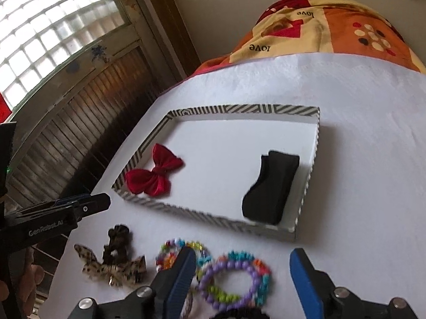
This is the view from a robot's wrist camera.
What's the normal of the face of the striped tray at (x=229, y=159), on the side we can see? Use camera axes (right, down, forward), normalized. x=-0.35, y=-0.67, z=-0.65
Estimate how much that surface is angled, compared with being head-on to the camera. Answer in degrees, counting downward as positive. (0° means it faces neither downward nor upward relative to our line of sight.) -45
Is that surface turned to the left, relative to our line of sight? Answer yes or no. Yes.
